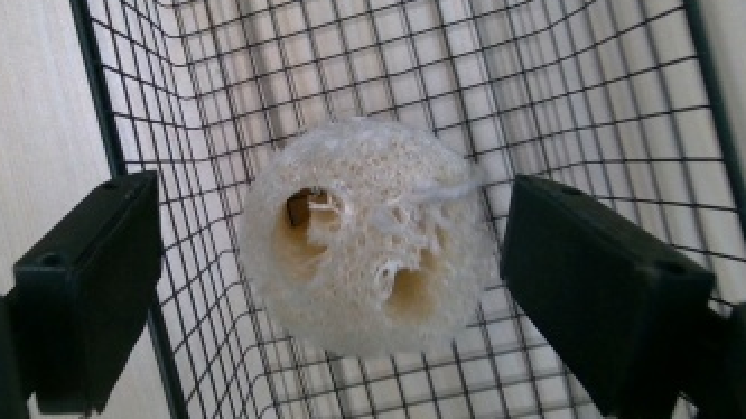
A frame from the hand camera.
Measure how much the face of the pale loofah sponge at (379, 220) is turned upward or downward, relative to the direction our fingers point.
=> 7° upward.
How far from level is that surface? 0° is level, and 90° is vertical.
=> 13°.
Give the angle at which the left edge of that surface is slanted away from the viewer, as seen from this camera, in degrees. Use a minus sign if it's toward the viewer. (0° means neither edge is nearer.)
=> 3
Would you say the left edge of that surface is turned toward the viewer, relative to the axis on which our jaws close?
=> No.
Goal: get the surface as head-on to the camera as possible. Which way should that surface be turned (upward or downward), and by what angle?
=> Turn it 17° upward.
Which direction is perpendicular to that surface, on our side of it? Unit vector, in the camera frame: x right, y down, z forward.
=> x=-0.07, y=0.27, z=-0.96
